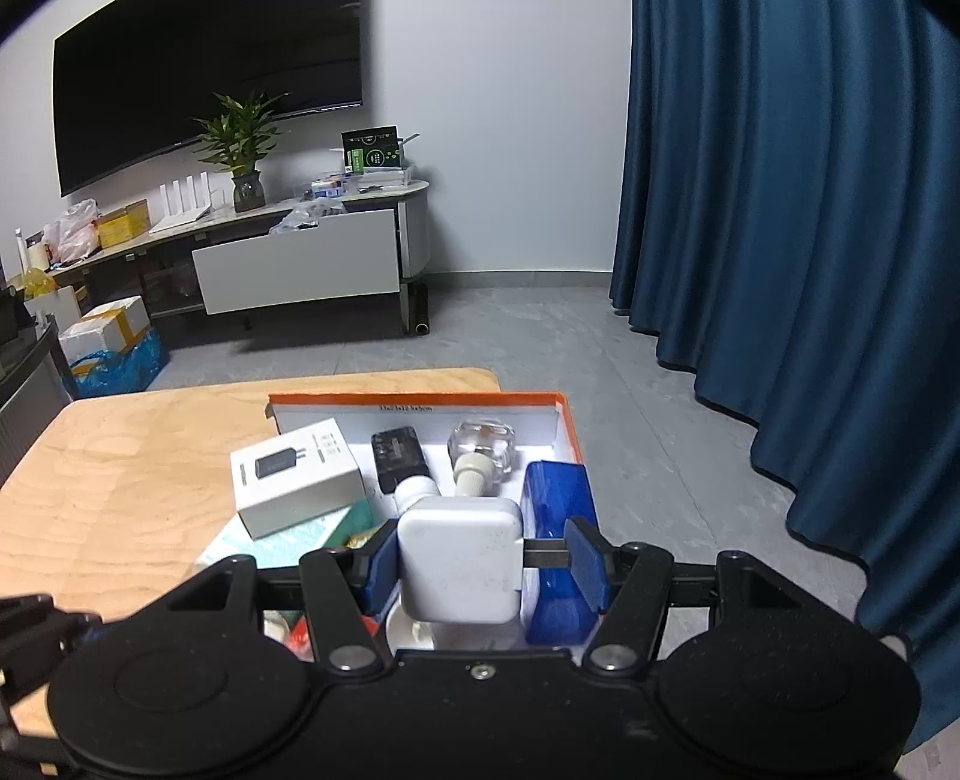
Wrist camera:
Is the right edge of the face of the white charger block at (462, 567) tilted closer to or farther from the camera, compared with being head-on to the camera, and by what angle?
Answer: Closer to the camera by 5 degrees
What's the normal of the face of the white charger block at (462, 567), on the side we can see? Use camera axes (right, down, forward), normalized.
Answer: x=-0.04, y=-0.04, z=-1.00
